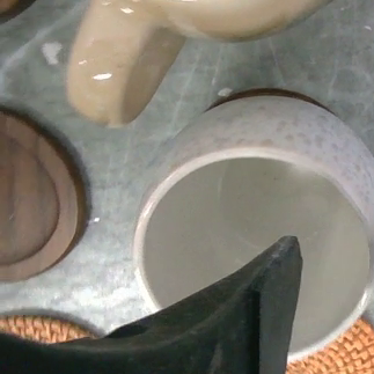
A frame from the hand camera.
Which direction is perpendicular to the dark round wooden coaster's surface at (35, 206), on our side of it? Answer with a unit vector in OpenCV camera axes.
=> x=-0.28, y=0.29, z=-0.92
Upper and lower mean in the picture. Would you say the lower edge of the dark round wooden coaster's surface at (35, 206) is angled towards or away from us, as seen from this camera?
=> away from us
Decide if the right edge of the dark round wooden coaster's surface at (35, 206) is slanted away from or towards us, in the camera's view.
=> towards us
